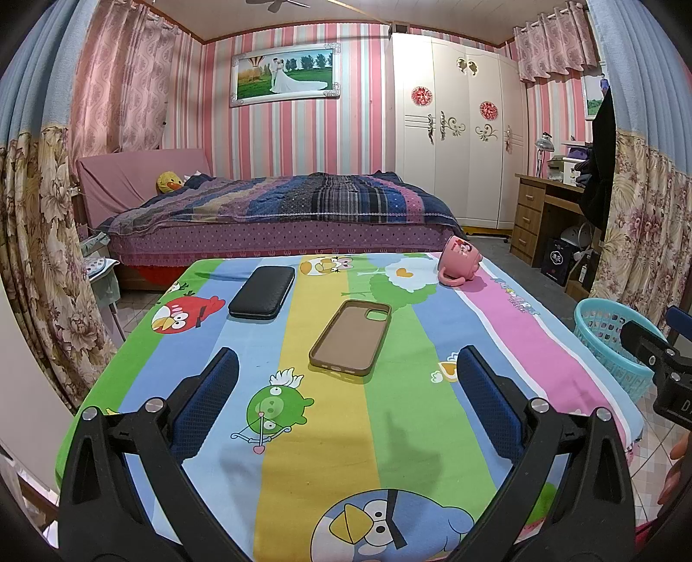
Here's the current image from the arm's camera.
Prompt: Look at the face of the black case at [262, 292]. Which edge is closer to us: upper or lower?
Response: The lower edge.

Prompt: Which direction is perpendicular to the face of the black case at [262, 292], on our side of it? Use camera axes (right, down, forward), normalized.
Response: (0.03, -0.87, -0.49)

